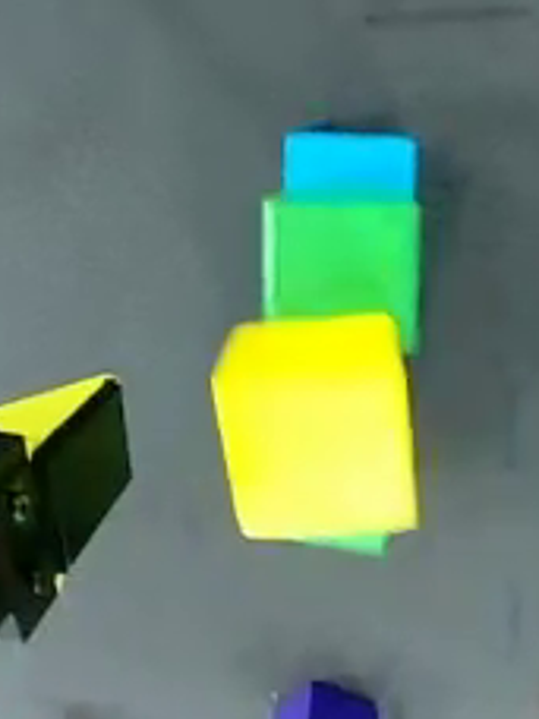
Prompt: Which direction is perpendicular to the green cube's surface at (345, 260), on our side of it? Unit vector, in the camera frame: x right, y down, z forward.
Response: x=-0.14, y=0.37, z=-0.92

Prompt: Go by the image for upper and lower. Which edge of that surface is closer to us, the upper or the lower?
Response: The upper edge.

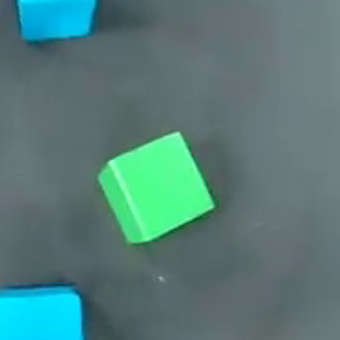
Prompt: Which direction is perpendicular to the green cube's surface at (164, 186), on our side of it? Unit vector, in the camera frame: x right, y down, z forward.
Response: x=0.30, y=-0.21, z=-0.93

